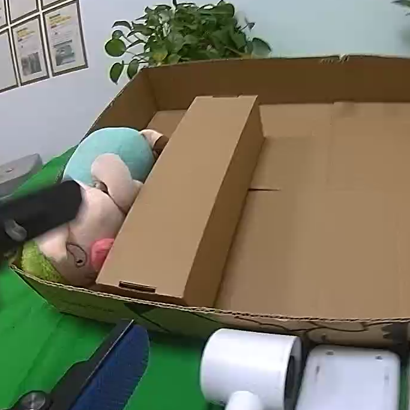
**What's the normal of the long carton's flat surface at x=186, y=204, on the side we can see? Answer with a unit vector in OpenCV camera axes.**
(-0.22, -0.67, -0.71)

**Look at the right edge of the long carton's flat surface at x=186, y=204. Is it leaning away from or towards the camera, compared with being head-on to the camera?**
Towards.

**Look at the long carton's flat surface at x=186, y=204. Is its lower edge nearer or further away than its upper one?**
Nearer.

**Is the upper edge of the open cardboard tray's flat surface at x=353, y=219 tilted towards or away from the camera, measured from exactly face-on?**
Away.

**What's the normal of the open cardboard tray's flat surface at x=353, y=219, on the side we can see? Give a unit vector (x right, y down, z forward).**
(-0.26, -0.67, -0.70)

